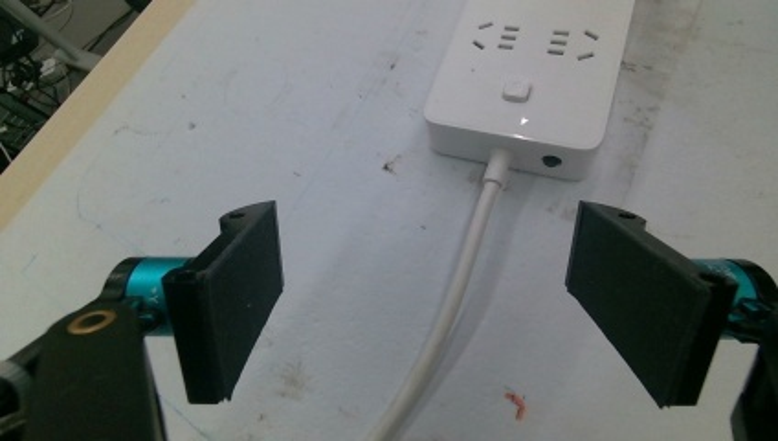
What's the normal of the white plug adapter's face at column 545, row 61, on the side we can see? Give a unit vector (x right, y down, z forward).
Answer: x=-0.21, y=-0.41, z=-0.89
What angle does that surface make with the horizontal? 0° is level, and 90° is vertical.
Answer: 1°
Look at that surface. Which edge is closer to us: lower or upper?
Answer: The lower edge
